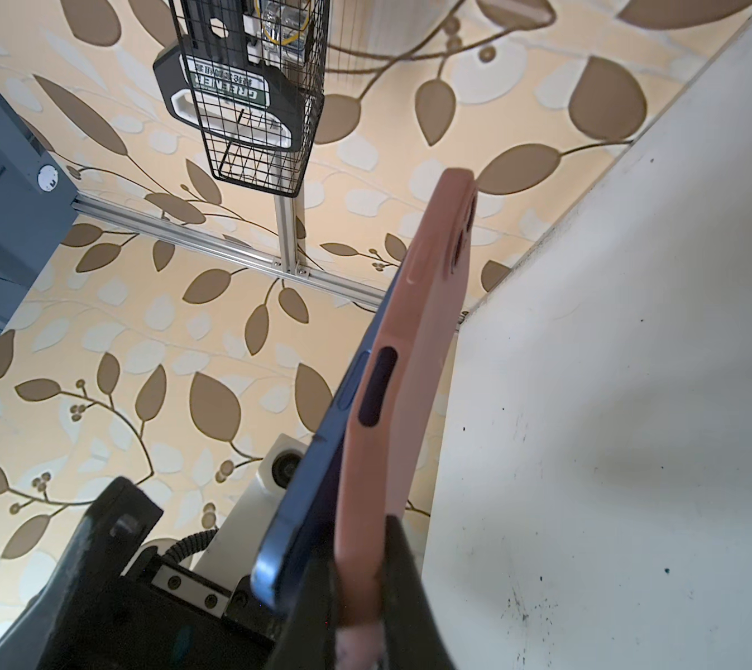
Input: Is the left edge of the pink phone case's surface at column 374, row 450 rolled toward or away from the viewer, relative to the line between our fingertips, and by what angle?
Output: 4° toward
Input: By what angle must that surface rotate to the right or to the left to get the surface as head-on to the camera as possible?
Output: turn it 7° left
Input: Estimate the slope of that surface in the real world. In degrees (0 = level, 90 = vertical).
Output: 86°
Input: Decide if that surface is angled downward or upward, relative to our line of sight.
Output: up
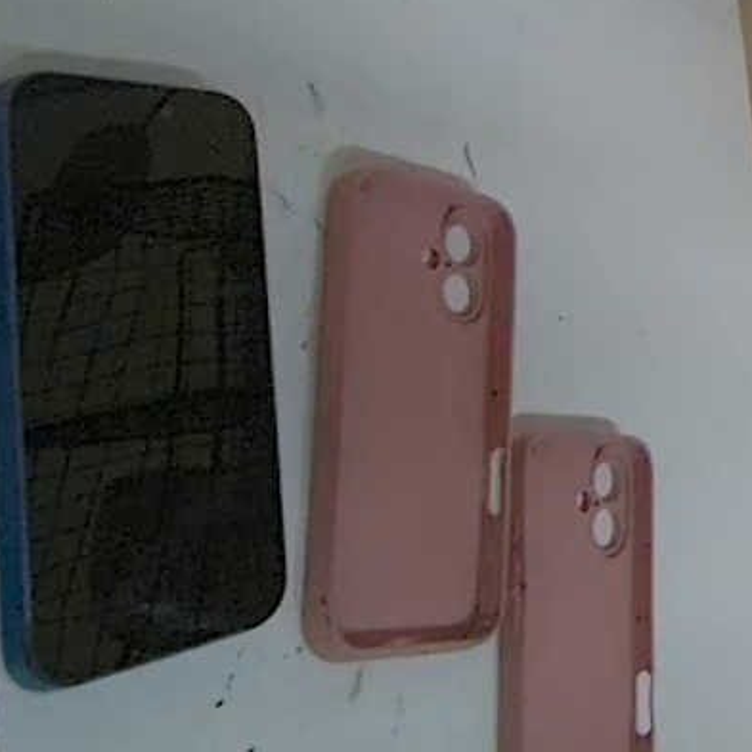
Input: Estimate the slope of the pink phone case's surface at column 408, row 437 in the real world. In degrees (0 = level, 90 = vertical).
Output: 1°
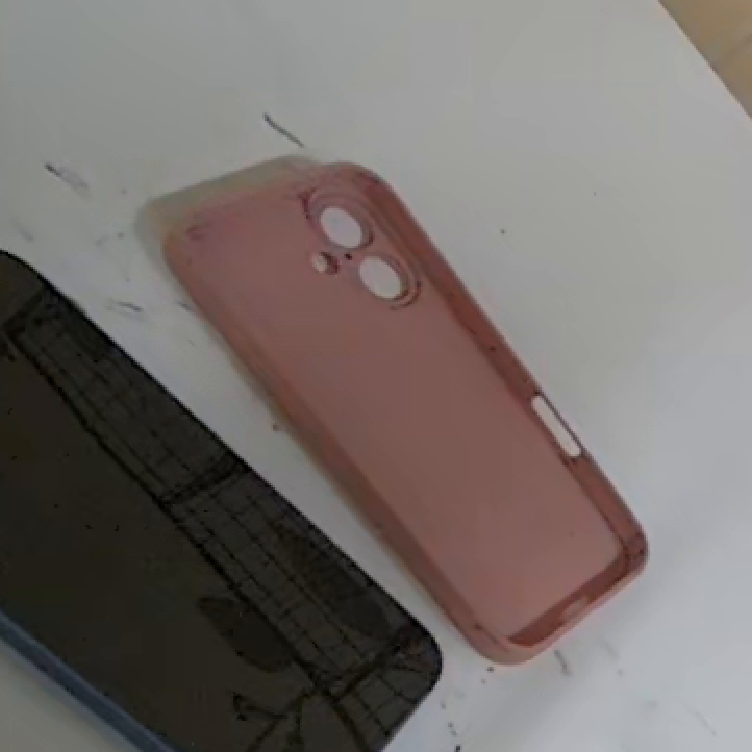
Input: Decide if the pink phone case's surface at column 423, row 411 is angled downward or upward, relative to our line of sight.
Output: up
